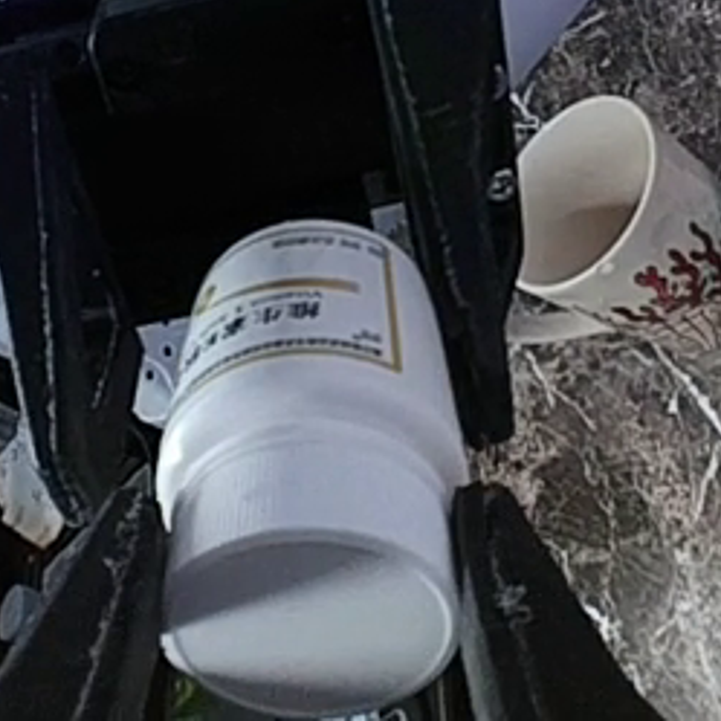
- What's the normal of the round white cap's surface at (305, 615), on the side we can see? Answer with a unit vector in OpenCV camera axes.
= x=0.03, y=0.52, z=-0.85
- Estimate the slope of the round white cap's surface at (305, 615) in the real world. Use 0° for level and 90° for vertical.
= 74 degrees
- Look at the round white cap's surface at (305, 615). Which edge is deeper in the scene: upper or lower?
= lower
